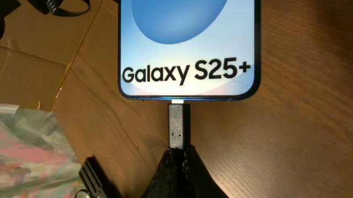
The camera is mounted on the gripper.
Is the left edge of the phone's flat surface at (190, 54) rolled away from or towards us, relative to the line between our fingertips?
away from us
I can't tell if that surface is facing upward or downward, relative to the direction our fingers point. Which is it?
upward
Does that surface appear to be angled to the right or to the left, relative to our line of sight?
to the left
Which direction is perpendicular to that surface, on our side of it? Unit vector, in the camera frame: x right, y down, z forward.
(-0.39, 0.04, -0.92)
